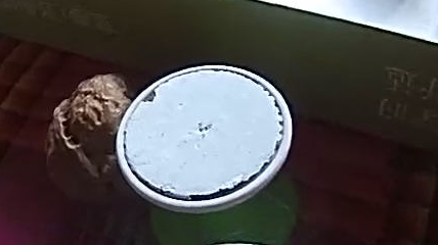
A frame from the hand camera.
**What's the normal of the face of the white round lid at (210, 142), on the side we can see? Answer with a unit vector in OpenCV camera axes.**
(-0.15, -0.60, -0.79)

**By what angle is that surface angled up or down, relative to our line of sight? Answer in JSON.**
{"direction": "up", "degrees": 36}

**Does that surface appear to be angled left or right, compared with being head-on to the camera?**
Left.

